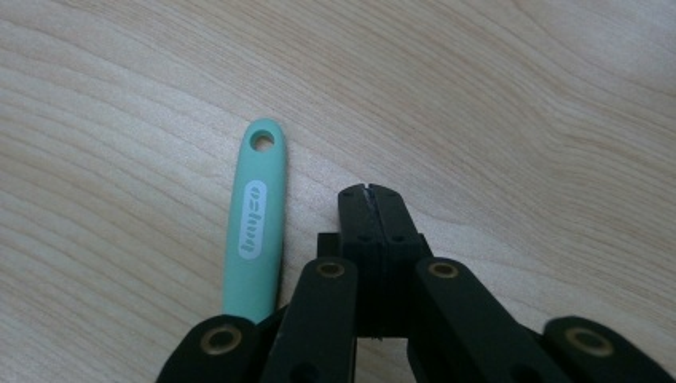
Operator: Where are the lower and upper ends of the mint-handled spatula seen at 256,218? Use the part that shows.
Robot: 245,322 and 266,119
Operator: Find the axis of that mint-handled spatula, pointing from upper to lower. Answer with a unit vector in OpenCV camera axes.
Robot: [-0.05, 0.97, -0.22]
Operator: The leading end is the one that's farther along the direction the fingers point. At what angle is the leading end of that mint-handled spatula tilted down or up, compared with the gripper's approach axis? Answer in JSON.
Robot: {"direction": "up", "degrees": 59}
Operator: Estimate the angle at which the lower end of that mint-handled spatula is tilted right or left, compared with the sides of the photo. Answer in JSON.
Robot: {"direction": "left", "degrees": 6}
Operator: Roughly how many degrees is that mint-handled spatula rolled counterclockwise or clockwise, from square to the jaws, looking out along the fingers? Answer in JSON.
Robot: {"direction": "clockwise", "degrees": 3}
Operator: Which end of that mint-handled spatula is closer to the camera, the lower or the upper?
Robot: The lower end
